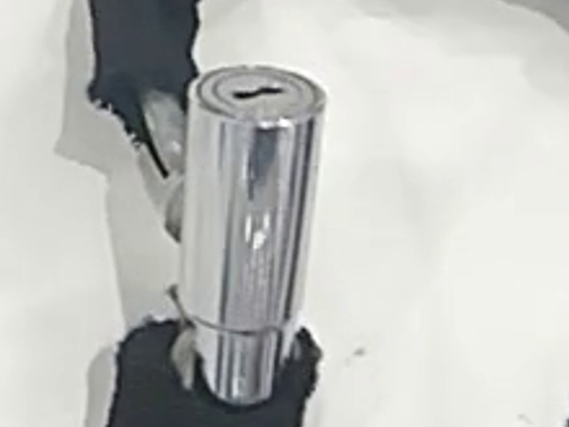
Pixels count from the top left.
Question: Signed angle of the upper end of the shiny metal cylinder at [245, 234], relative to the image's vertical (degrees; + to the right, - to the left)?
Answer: 3

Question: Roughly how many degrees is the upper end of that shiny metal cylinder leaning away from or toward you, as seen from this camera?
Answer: 25° toward.

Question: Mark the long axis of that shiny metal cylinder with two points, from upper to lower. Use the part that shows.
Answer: [254, 69] and [236, 401]

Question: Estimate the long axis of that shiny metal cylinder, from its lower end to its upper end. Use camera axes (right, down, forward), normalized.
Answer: (0.06, -0.92, -0.39)

